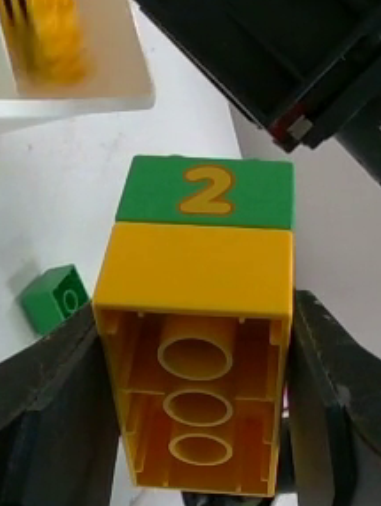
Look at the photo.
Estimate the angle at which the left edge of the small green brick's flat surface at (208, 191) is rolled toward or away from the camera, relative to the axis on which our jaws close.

2 degrees toward

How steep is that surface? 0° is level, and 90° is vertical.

66 degrees

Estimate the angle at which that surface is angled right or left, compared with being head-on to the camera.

0 degrees

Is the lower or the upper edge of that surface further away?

upper

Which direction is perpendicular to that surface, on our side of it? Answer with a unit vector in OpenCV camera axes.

x=-0.02, y=-0.71, z=-0.70

